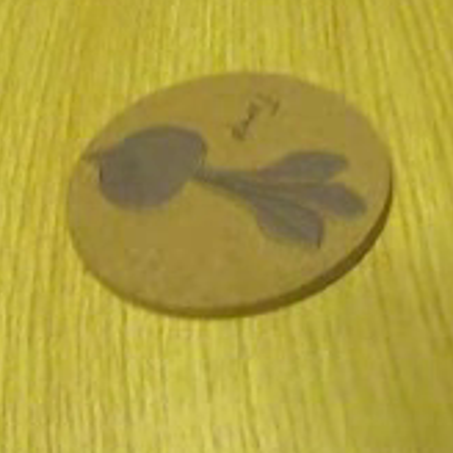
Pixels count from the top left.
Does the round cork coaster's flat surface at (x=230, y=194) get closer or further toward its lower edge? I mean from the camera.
closer
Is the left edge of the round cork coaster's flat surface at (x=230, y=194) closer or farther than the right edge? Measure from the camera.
farther
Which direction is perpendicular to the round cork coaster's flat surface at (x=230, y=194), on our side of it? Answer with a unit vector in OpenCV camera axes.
(-0.17, -0.61, -0.77)
